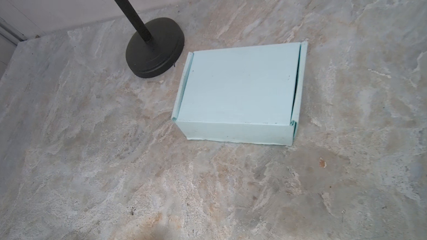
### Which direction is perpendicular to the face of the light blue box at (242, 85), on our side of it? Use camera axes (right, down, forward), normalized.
(-0.35, -0.50, -0.79)

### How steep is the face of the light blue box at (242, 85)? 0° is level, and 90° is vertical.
1 degree

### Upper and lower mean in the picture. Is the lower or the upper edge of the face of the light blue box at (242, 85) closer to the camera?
lower

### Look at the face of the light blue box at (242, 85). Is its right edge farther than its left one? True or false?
false

